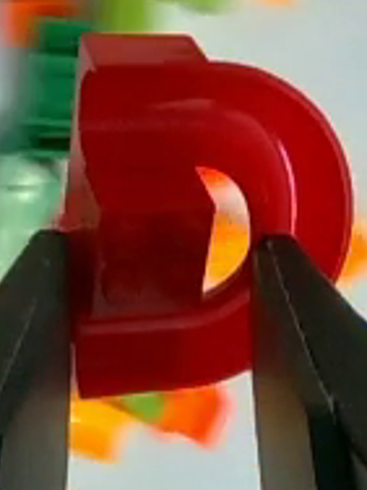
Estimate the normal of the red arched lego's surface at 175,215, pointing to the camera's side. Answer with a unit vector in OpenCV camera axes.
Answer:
[0.23, 0.24, -0.94]
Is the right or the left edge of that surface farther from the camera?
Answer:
right
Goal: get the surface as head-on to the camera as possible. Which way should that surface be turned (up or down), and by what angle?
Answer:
turn it up by 12°
